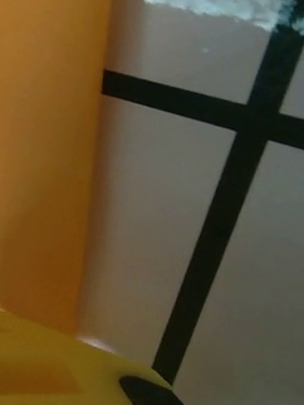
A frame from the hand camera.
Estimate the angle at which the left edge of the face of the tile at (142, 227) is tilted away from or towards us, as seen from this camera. Away by 20 degrees
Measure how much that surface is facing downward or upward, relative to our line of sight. Down by 22 degrees
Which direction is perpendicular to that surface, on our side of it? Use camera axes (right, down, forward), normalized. (-0.30, 0.32, -0.90)
